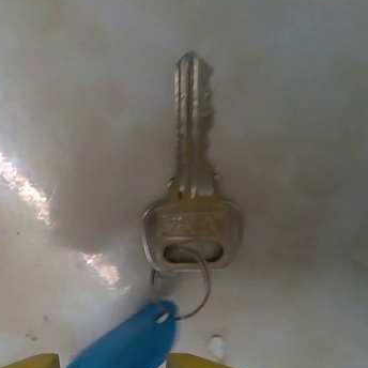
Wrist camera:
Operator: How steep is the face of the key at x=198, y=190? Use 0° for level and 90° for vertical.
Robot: 3°
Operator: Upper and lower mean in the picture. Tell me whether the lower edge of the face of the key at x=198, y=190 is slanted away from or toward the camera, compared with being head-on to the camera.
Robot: away
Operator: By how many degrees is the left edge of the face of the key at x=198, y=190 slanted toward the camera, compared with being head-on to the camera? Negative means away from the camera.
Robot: 8
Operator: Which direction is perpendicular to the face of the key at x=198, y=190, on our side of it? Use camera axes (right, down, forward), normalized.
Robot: [0.09, 0.33, -0.94]
